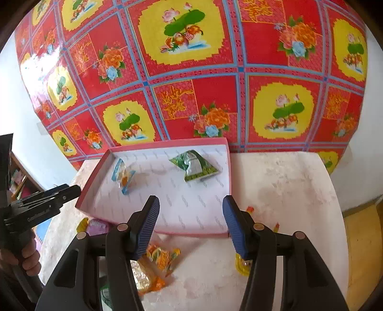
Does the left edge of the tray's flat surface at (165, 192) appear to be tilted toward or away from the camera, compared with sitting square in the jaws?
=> away
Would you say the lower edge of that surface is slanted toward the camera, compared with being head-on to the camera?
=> yep
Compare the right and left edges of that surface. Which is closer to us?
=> right
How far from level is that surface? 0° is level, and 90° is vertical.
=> 1 deg
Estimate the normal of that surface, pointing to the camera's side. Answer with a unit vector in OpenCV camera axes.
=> (-0.20, -0.70, -0.68)
